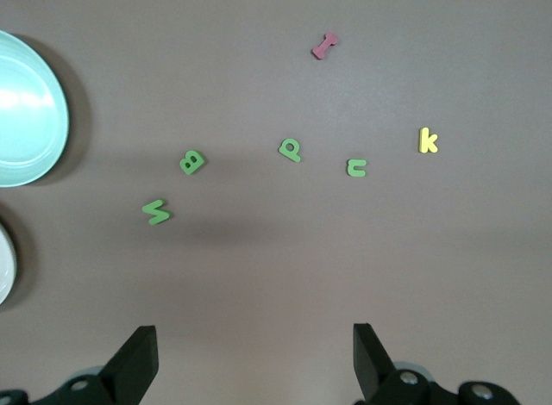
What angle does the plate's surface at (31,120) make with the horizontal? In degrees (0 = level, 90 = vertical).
1 degree
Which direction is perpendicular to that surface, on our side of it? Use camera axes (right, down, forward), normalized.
x=-0.03, y=0.20, z=-0.98
